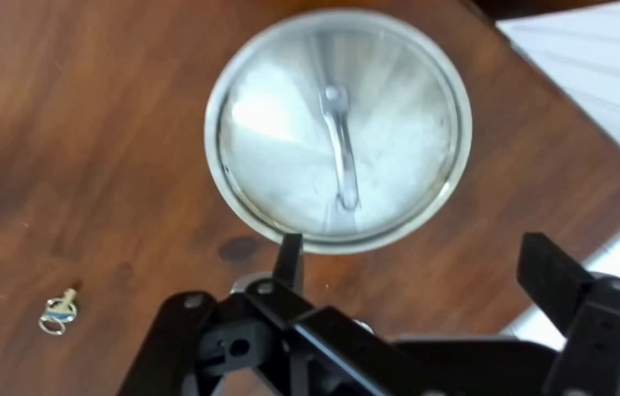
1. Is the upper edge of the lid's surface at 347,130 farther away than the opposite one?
no
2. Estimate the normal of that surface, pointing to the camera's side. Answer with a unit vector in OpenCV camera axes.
[0.03, 0.53, -0.85]
